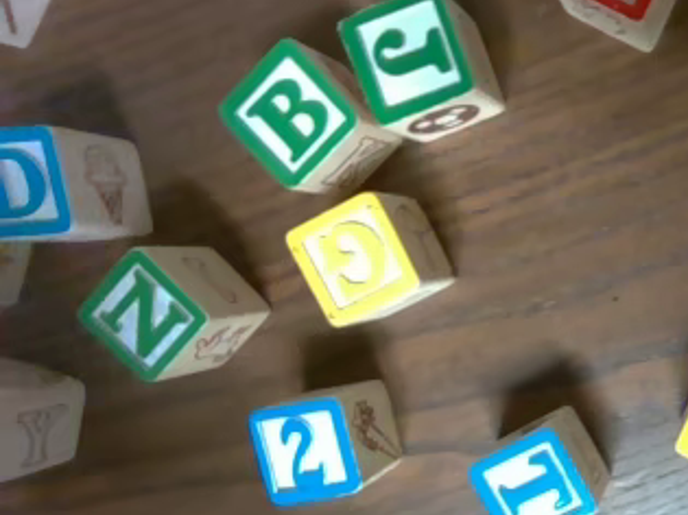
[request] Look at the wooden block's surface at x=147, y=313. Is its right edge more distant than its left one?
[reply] No
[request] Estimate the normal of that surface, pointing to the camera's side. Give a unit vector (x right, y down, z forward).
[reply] [-0.46, 0.02, -0.89]
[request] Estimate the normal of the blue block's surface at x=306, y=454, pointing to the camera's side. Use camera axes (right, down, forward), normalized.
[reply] [-0.48, 0.02, -0.88]
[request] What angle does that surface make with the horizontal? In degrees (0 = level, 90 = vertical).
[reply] 1 deg
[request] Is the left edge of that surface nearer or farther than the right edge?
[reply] Farther
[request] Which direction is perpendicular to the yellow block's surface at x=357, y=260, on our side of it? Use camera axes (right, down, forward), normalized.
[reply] [-0.46, 0.04, -0.89]
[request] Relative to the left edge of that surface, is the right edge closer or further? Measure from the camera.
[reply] Closer
